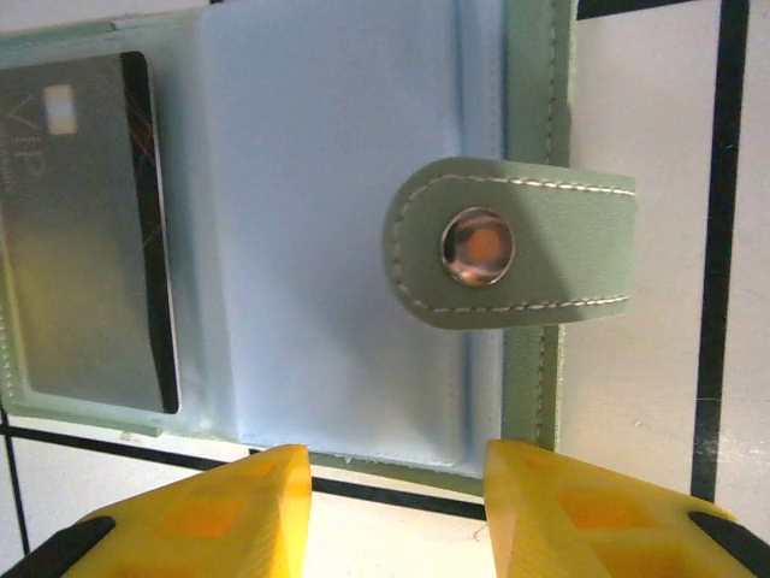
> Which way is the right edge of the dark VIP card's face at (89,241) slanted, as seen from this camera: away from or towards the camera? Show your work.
Normal (right, down, forward): [-0.33, 0.16, -0.93]
Result: Towards the camera.
